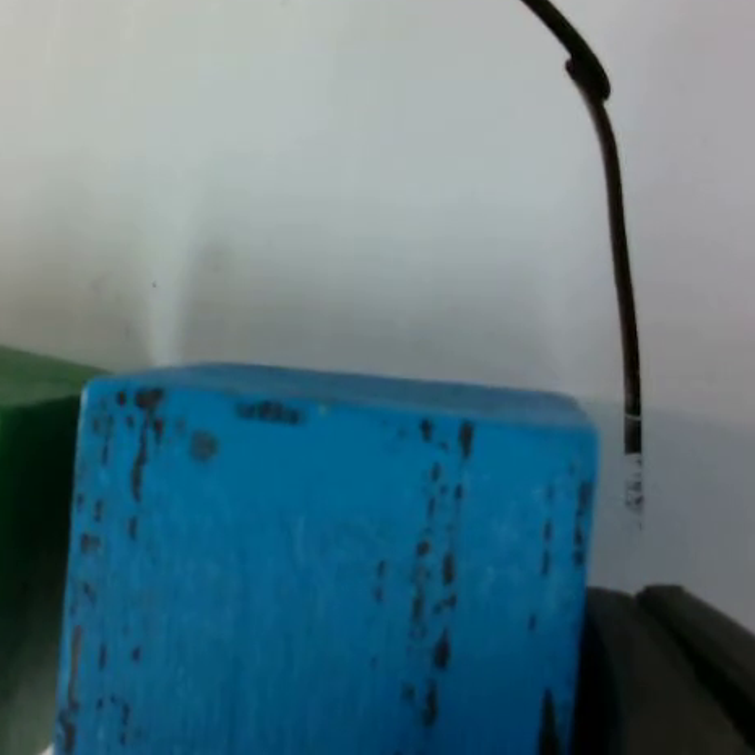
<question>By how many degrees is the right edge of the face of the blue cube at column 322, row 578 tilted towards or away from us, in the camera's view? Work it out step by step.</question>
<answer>Normal (right, down, forward): x=-0.07, y=-0.02, z=-1.00
Result: towards us by 8 deg</answer>
